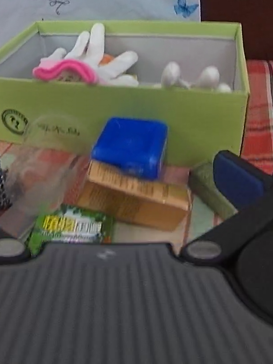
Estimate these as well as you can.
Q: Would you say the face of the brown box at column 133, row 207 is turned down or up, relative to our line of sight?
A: Down.
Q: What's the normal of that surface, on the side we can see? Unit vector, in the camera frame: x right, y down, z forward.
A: [-0.06, 0.65, -0.76]
